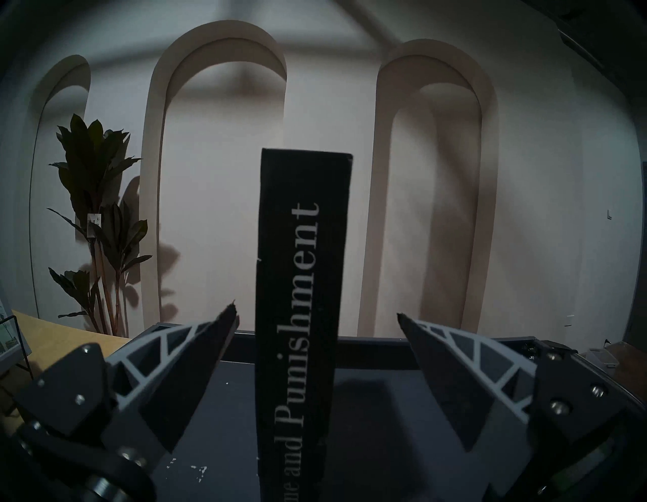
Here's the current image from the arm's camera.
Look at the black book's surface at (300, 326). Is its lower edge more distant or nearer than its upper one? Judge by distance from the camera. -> More distant
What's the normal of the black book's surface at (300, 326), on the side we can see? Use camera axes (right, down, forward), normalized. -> (0.01, 0.15, -0.99)
